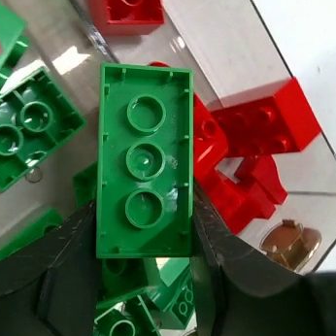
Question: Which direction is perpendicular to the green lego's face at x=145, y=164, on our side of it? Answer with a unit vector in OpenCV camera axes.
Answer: x=0.22, y=-0.14, z=-0.97

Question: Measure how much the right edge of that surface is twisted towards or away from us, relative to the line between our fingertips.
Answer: Away from us by 11°

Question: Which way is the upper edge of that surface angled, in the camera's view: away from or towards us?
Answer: Away from us

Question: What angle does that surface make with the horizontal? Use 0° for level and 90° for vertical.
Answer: 18°

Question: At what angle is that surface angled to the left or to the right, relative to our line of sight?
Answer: To the right by 9°

